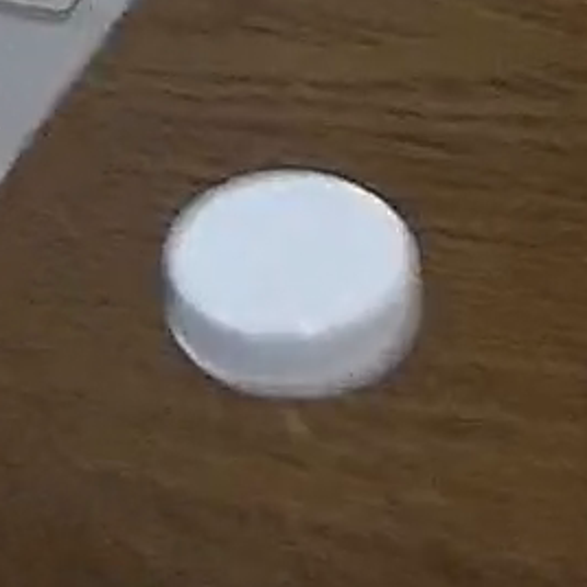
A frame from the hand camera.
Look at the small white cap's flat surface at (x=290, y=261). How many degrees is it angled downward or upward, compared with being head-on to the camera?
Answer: upward by 41°
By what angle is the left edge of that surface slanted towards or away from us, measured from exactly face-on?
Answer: 0°
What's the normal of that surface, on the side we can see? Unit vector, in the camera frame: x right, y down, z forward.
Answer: [0.00, -0.65, -0.76]
